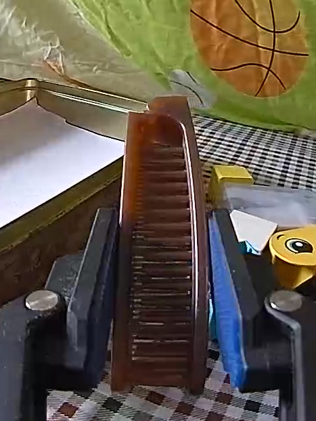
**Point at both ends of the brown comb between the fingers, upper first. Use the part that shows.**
(160, 96) and (164, 393)

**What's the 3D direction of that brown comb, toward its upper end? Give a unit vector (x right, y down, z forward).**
(-0.01, -0.89, 0.46)

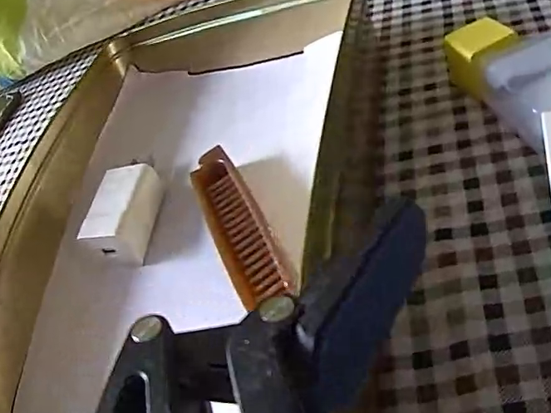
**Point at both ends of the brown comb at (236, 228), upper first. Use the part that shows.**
(204, 151) and (273, 302)

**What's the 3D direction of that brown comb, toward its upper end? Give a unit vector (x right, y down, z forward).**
(-0.33, -0.55, 0.77)

